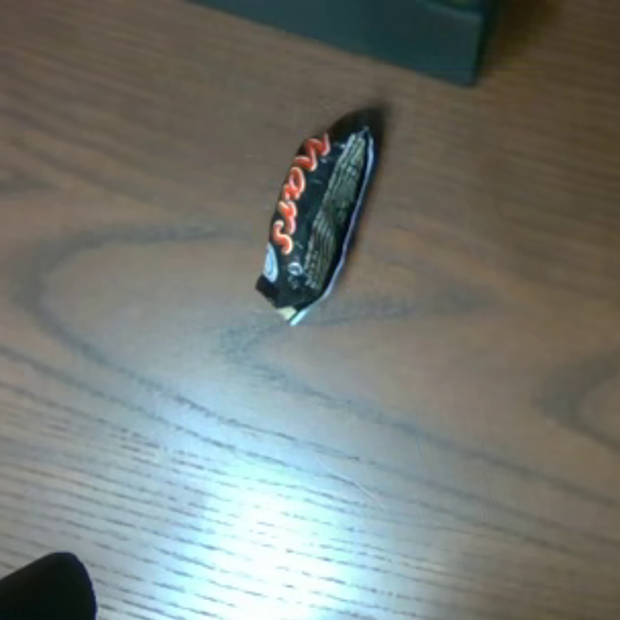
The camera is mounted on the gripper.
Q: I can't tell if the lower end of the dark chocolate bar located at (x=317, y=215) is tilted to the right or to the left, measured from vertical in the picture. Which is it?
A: left
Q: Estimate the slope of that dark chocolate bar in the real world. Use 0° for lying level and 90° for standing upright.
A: 0°
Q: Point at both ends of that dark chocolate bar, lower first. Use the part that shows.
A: (x=281, y=320) and (x=354, y=106)
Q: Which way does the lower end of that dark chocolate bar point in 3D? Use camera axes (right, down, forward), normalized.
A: [-0.32, 0.94, 0.10]
